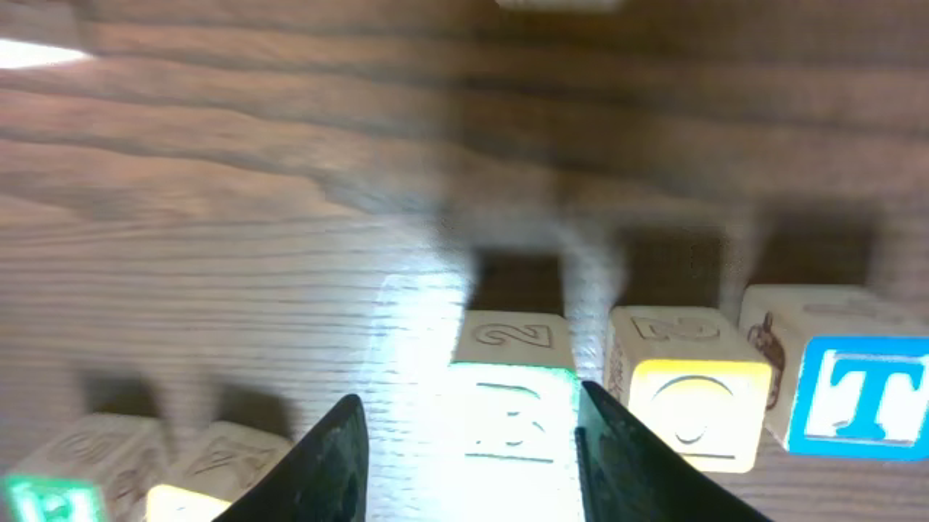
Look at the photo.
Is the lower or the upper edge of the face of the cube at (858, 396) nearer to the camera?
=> Upper.
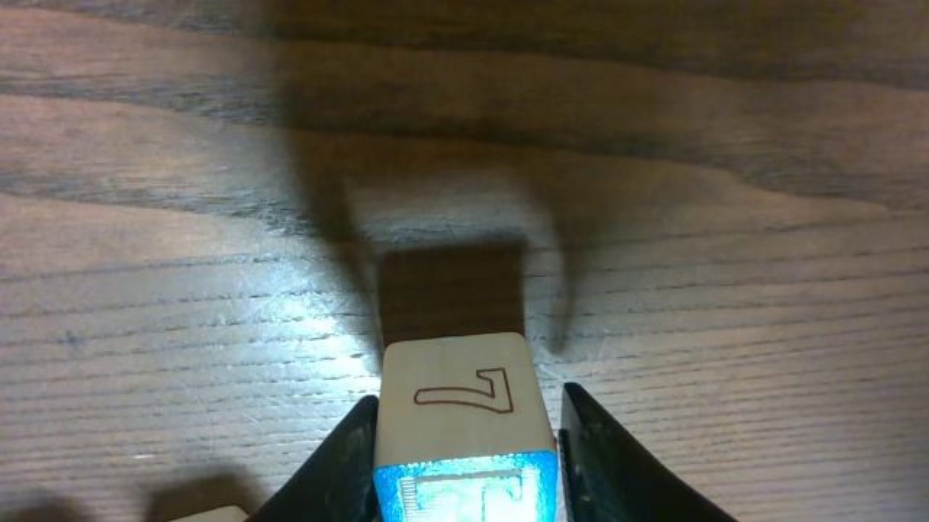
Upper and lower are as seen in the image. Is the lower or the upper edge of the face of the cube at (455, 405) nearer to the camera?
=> Lower.
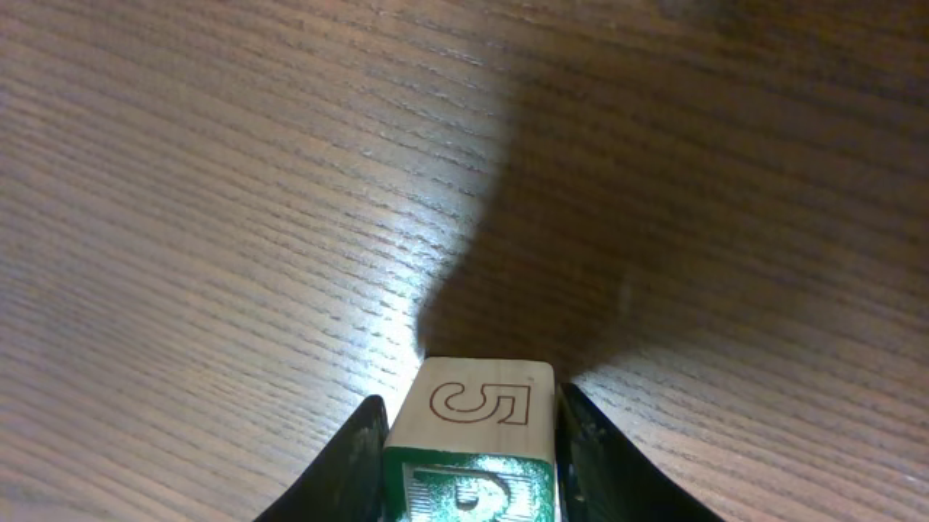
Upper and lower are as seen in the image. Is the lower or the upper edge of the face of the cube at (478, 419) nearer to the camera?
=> Lower.
